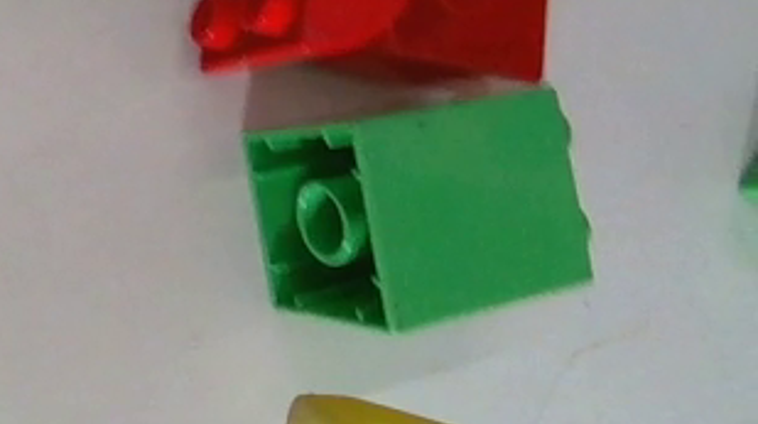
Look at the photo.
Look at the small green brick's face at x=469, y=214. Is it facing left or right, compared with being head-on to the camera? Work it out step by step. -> Normal (right, down, forward): [0.59, -0.02, -0.81]
Result: right
